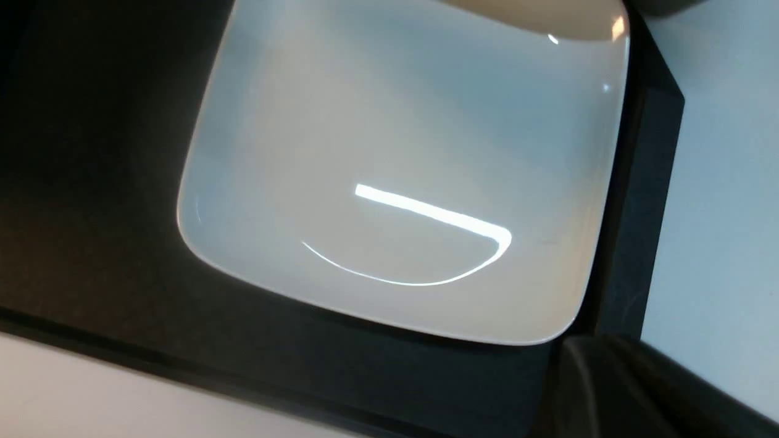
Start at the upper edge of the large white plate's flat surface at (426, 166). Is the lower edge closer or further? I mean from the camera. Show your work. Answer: Normal (right, down, forward): (0.04, -0.20, -0.98)
Result: Closer.
